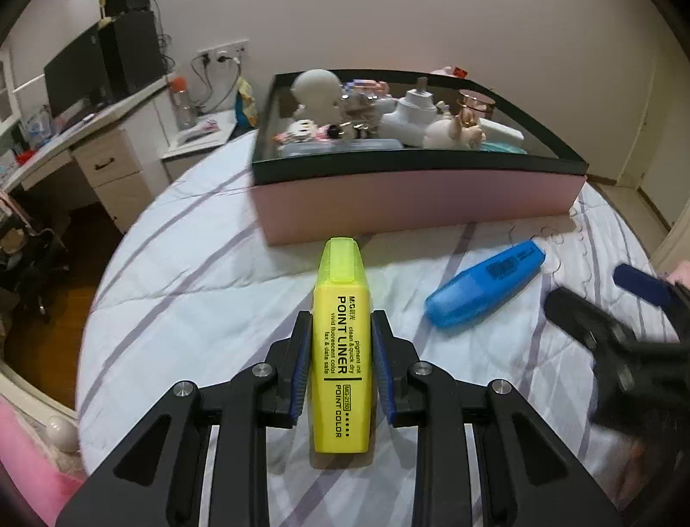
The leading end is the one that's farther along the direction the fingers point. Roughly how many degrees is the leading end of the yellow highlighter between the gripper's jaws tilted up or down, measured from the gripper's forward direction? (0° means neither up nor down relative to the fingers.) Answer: Up by 41 deg
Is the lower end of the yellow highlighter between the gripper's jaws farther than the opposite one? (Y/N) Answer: N
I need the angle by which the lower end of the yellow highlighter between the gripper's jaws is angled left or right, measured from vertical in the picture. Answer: Left by 1 deg
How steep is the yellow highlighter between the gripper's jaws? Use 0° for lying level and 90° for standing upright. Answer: 7 deg
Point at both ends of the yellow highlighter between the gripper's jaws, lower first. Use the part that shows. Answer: [339, 453] and [342, 237]
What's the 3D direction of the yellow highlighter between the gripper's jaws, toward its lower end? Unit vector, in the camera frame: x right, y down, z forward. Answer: (0.00, 0.85, -0.52)
